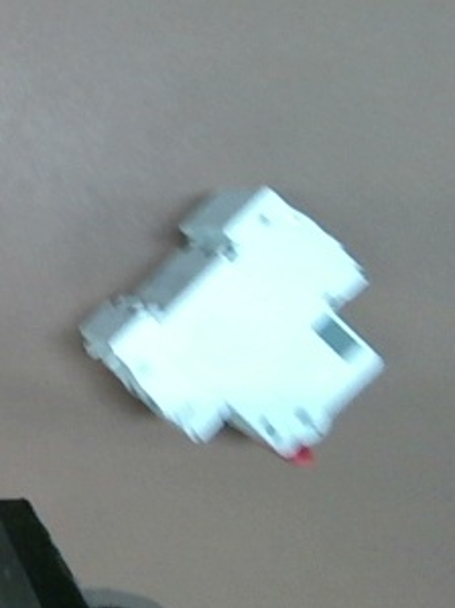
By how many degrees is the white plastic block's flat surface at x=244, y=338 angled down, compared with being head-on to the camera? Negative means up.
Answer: 11
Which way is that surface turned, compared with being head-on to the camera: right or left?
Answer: right
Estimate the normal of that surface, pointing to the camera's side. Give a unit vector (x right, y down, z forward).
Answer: (0.40, 0.13, -0.91)
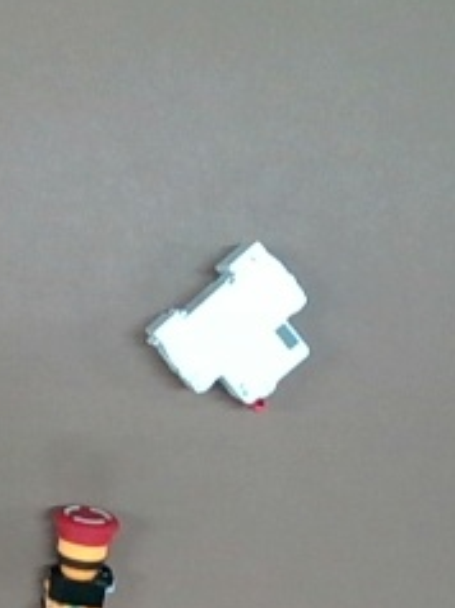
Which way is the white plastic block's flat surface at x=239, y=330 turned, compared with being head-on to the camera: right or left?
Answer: right
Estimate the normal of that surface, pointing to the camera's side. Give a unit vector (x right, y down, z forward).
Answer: (0.17, 0.03, -0.98)
